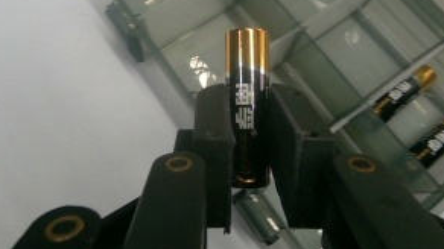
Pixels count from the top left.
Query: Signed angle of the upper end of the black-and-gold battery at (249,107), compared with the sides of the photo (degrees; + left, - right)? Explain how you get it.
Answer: Ends: upper (248,27); lower (250,187)
Result: 1
